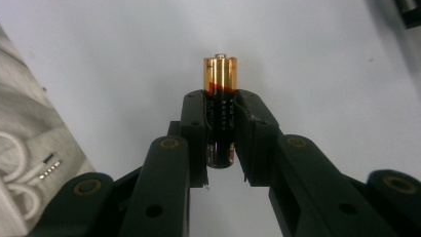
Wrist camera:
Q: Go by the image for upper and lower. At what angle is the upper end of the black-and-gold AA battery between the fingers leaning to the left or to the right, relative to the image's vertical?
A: 0 degrees
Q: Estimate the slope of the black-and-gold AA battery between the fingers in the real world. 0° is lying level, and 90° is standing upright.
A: 7 degrees
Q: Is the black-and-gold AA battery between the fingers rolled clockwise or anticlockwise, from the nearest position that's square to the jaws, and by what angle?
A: 2 degrees anticlockwise
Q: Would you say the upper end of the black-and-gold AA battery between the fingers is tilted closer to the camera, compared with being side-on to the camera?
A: yes
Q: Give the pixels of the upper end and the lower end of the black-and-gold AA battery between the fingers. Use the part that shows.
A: <221, 54> and <221, 167>
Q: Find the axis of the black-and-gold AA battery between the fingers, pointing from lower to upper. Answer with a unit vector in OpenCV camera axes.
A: x=-0.02, y=-0.94, z=-0.34
